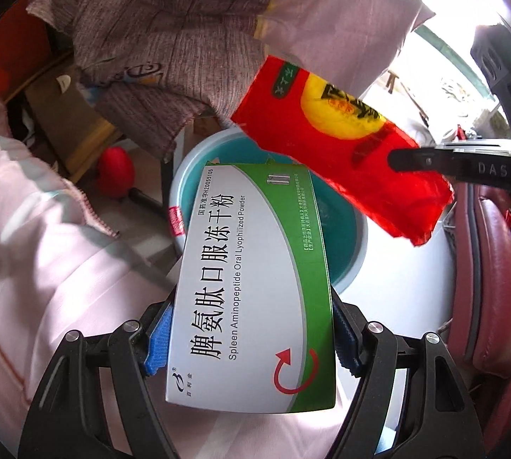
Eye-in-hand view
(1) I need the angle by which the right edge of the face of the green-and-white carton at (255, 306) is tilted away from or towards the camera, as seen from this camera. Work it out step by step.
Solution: Normal (right, down, forward): (0.01, -0.54, -0.84)
Result: Away by 1 degree.
